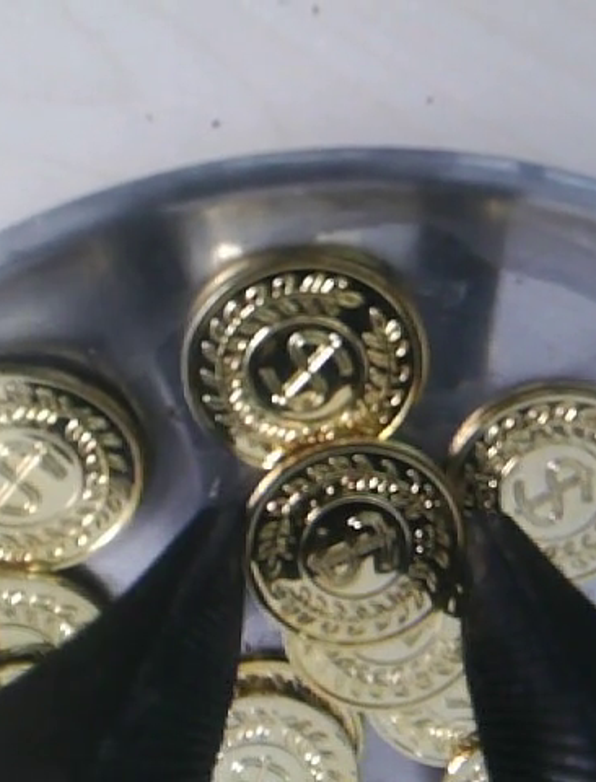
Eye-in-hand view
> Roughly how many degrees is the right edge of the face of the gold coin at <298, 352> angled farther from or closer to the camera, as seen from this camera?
farther by 2°
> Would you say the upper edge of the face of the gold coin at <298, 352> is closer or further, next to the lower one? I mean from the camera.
closer
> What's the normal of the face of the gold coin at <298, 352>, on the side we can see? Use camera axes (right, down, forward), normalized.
[0.03, 0.37, -0.93]
